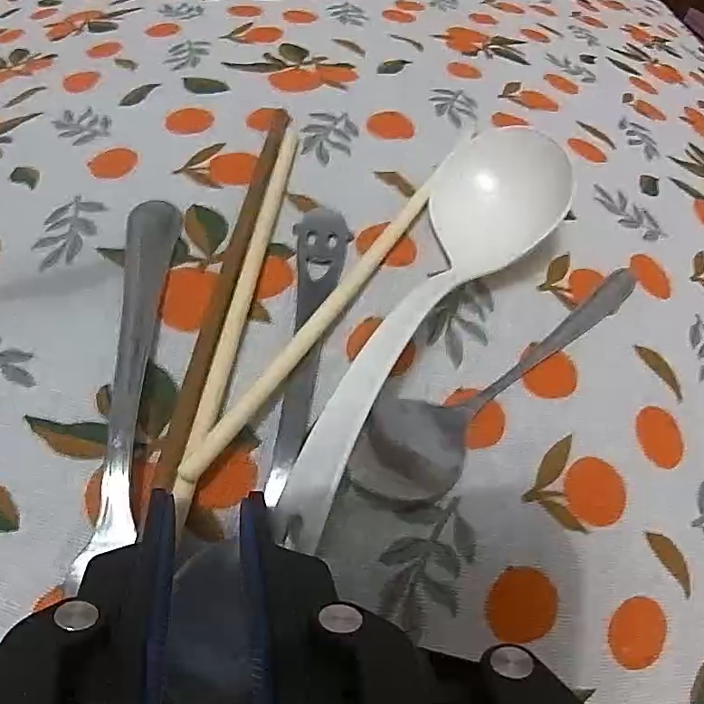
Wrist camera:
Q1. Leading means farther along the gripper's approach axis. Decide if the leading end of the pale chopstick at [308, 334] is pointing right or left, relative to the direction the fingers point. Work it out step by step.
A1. Ends: upper [438, 178]; lower [174, 489]
Axis, lower to upper (right, down, forward): (0.53, -0.67, 0.52)
Fingers: (-0.25, -0.22, 0.94)
Result: Right

